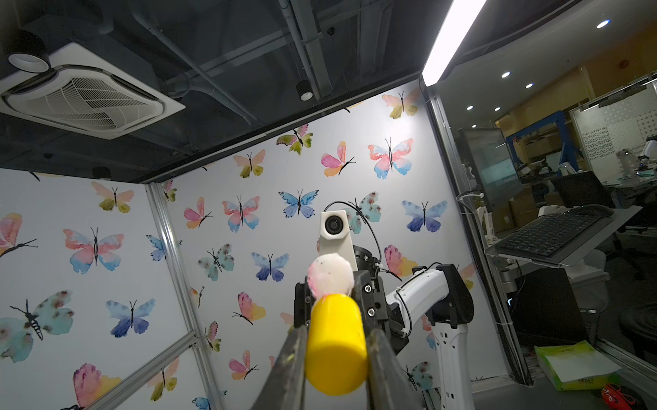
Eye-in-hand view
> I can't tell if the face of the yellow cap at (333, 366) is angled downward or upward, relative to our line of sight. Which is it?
down
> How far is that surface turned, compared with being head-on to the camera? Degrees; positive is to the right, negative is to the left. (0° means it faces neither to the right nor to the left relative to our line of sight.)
5
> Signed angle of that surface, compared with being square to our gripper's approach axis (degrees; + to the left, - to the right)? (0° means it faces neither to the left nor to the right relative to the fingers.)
-3
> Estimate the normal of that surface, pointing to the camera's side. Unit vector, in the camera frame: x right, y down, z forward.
x=0.04, y=0.10, z=-0.99
